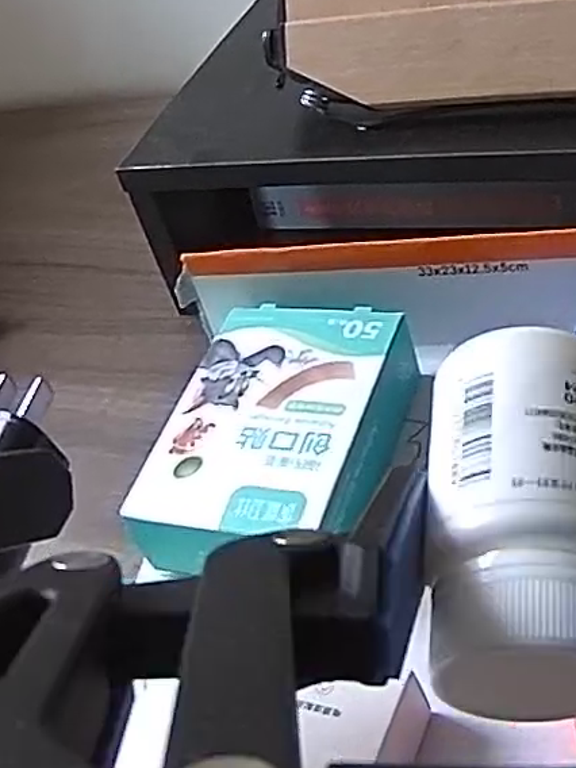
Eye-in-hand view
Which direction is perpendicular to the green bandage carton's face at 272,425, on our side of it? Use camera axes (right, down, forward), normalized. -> [-0.29, -0.69, -0.66]
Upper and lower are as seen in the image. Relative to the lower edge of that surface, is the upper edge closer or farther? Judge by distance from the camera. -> farther
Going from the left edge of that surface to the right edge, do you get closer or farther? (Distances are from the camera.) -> closer
